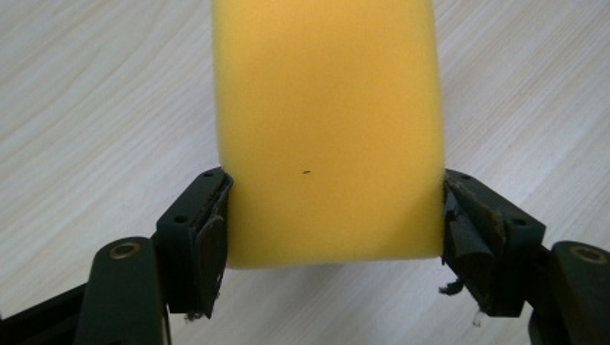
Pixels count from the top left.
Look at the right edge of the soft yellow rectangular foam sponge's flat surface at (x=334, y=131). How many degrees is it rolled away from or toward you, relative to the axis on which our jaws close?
2° toward
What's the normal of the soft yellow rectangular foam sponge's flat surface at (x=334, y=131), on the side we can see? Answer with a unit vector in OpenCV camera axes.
x=-0.04, y=-0.01, z=-1.00
